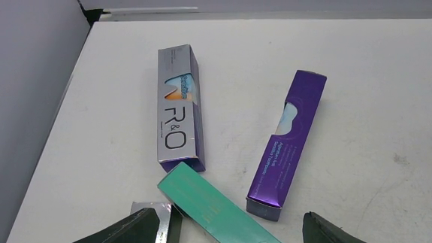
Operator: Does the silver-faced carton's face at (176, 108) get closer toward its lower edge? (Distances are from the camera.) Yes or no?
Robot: Yes
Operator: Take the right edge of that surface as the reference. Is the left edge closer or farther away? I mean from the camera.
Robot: Farther away
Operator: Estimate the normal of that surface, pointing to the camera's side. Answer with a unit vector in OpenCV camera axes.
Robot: x=-0.15, y=-0.59, z=-0.80
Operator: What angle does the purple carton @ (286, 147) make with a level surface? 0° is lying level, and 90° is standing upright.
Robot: 0 degrees
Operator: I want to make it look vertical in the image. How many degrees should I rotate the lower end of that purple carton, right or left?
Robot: Turn it 20 degrees right
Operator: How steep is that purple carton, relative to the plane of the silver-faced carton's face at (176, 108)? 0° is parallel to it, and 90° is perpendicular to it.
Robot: 0 degrees
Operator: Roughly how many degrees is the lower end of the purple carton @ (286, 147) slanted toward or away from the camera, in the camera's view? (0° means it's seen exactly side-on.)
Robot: 33 degrees toward the camera
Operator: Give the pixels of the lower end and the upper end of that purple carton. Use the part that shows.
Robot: (260, 217) and (313, 72)
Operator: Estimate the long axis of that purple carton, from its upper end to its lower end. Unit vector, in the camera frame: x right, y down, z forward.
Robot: x=-0.40, y=0.77, z=-0.50
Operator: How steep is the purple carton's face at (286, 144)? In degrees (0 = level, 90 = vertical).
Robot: 3 degrees
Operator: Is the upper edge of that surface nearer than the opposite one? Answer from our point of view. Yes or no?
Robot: No
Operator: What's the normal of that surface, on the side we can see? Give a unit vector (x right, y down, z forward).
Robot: x=-0.10, y=-0.58, z=-0.81
